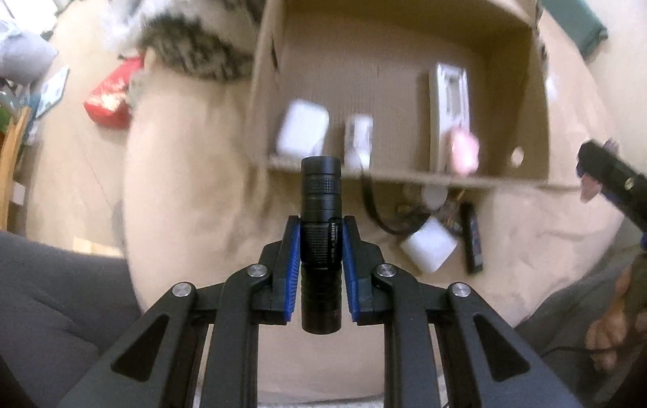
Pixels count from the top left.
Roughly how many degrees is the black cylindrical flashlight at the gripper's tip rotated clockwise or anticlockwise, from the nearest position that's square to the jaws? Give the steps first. Ends: upper (323, 155); lower (321, 335)
Axis, lower to upper (right, down, forward): [0.01, -1.00, 0.07]
Fingers: [-0.02, -0.44, 0.90]
Result: 0 deg
